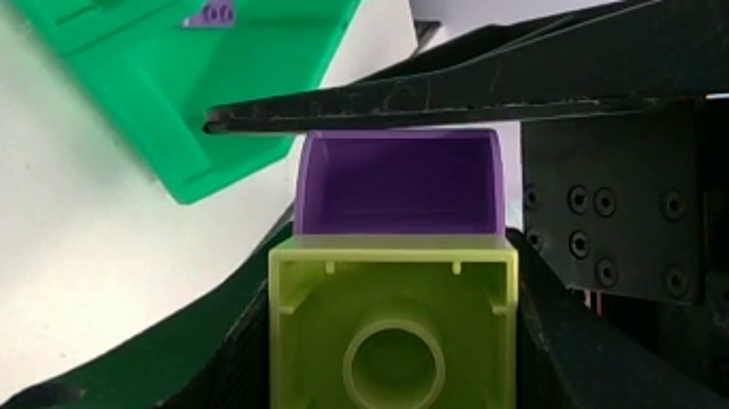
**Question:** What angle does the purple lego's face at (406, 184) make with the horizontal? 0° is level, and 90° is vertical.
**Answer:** 73°

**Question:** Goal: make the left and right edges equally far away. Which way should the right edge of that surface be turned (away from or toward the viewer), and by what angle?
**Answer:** turn it away from the viewer by 6°

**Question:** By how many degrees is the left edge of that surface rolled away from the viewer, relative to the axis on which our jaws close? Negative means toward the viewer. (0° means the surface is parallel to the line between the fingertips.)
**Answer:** 4

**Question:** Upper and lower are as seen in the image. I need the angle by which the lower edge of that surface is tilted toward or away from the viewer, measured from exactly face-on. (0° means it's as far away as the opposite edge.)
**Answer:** toward by 12°

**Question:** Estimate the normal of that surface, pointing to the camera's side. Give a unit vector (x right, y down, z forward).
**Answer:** (-0.15, -0.19, -0.97)

